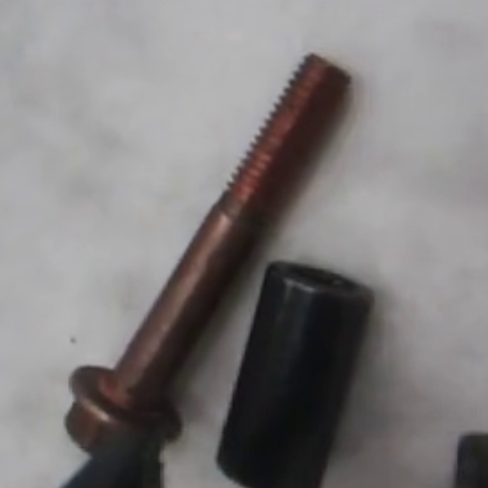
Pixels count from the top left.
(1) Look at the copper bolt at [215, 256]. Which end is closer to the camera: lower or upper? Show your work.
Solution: Ends: upper [334, 64]; lower [92, 454]
Axis, lower to upper (right, down, forward): x=0.52, y=-0.84, z=-0.15
Result: the upper end
